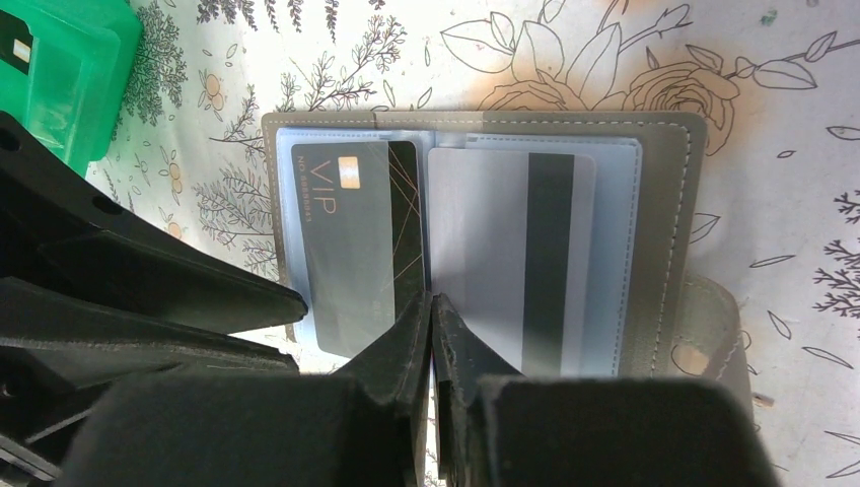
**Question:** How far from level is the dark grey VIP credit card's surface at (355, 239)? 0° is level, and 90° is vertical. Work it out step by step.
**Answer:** Normal (right, down, forward): (-0.48, 0.27, -0.84)
Up: (-0.53, 0.24, -0.82)
Result: 4°.

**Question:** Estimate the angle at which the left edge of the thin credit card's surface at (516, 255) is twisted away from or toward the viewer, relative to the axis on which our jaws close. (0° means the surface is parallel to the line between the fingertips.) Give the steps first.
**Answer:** Normal (right, down, forward): (-0.45, 0.25, -0.86)
Line between the fingertips: (1.00, -0.01, -0.02)
Result: Away by 26°.

